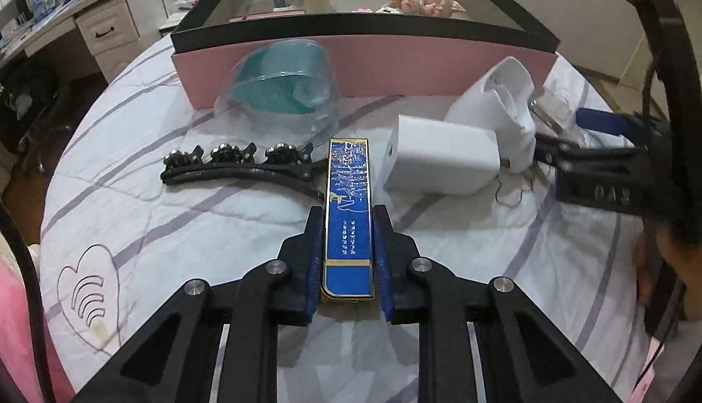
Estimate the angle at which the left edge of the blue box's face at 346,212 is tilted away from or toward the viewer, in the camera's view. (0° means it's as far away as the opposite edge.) 1 degree away
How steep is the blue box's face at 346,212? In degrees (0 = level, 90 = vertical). 4 degrees
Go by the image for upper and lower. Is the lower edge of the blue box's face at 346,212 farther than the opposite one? no
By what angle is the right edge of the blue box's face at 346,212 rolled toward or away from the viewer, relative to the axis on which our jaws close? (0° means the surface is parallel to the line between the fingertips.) 2 degrees toward
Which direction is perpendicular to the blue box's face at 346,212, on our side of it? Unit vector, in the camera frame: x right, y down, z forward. (-0.01, -0.47, -0.88)
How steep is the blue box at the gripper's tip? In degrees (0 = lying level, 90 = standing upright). 1 degree
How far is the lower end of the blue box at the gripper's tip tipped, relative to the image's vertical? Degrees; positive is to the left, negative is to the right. 1
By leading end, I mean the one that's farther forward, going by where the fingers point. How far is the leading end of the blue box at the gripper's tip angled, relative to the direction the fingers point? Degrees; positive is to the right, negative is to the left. 2
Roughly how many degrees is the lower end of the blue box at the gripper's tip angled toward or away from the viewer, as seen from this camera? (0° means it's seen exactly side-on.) 26 degrees toward
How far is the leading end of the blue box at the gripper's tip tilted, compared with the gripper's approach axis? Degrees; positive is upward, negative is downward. 35
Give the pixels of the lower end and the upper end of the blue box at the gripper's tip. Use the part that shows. 345,301 and 349,138
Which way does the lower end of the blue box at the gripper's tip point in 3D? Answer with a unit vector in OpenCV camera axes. (-0.01, 0.88, -0.47)
